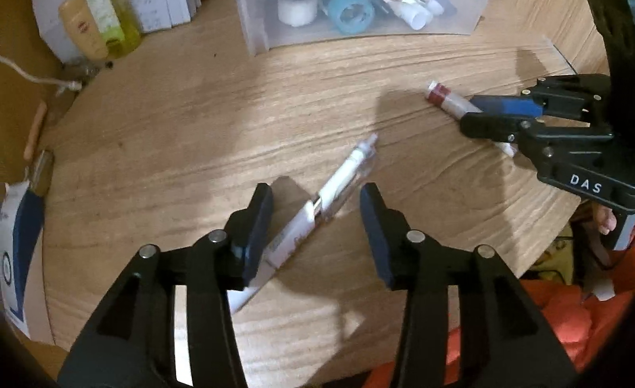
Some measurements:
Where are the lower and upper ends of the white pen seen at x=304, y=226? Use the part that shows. x=226, y=310 and x=377, y=134
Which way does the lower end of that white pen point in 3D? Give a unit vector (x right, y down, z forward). [-0.62, 0.74, -0.27]
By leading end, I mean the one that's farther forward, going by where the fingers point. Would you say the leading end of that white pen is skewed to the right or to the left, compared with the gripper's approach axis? right
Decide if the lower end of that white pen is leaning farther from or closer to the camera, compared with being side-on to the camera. closer
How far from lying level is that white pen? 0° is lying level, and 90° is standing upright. 0°
